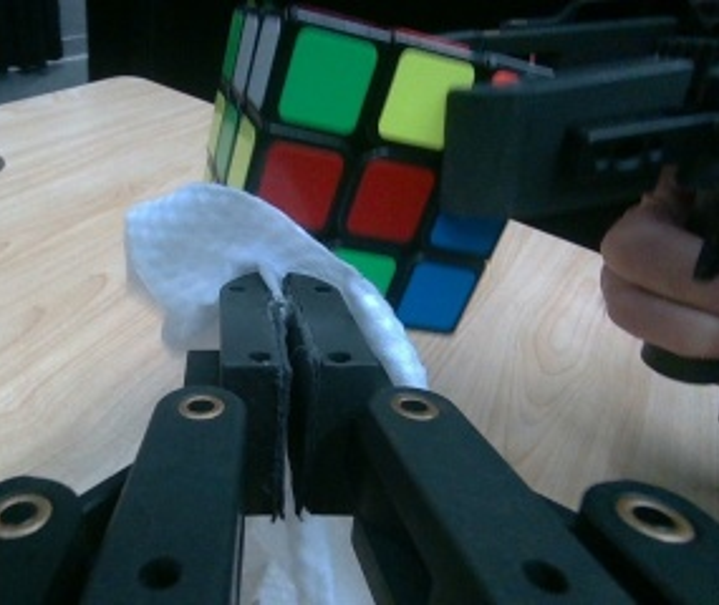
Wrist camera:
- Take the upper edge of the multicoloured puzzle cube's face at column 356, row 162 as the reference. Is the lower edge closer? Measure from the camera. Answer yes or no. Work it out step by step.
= Normal (right, down, forward): (0.32, 0.49, -0.81)
Result: No
